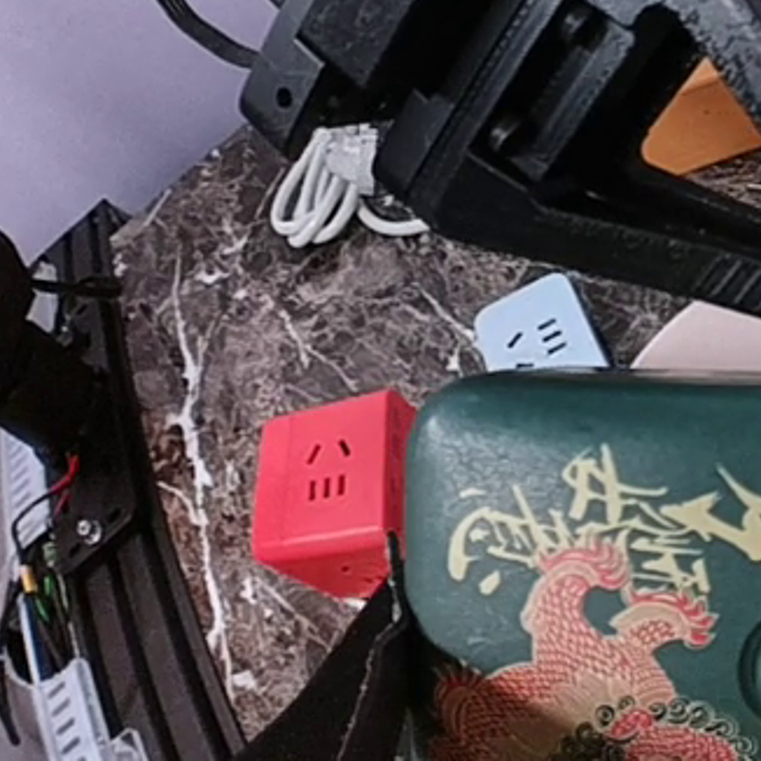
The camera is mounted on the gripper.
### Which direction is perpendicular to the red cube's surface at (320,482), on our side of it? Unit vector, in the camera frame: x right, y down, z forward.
x=-0.52, y=-0.47, z=-0.71

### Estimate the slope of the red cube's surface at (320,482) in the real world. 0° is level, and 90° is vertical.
1 degree

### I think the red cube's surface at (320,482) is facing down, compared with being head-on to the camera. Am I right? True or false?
false

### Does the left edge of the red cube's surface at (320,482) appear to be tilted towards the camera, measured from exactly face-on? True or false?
false

